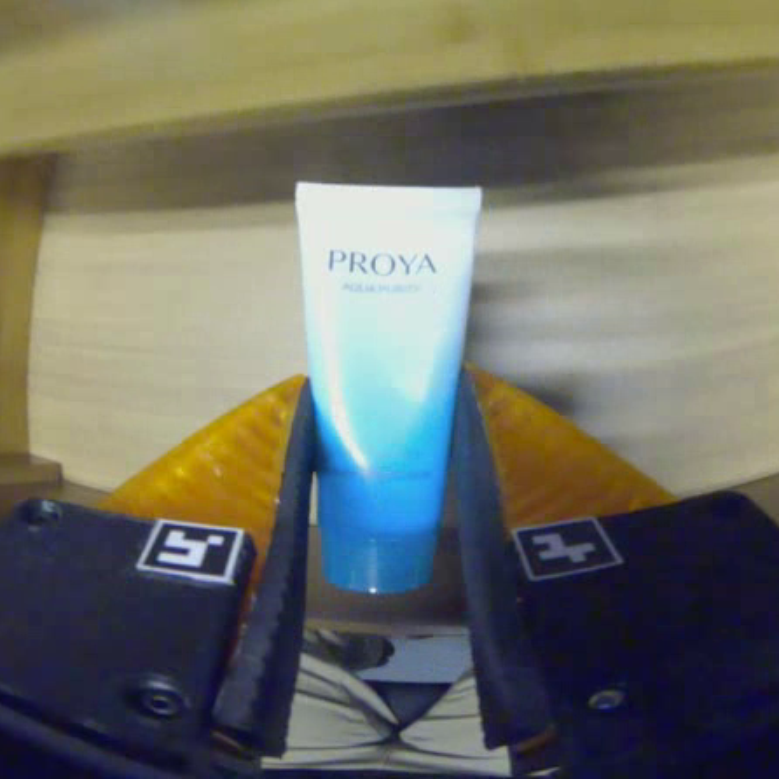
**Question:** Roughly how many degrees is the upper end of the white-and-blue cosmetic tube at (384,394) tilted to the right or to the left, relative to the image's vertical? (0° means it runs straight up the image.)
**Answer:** 2° right

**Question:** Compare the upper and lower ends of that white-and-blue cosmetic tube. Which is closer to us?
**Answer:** upper

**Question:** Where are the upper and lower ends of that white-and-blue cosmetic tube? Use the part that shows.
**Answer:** (392,186) and (376,593)

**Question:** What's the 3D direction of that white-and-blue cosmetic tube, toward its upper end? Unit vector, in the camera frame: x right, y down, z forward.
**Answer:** (0.03, -0.92, -0.39)

